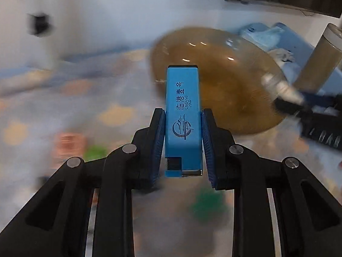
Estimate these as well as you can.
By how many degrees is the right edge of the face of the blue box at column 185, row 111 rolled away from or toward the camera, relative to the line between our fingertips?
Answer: 0 degrees
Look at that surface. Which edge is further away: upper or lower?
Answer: Upper
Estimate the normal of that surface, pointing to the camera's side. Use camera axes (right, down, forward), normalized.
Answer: [-0.03, -0.21, -0.98]
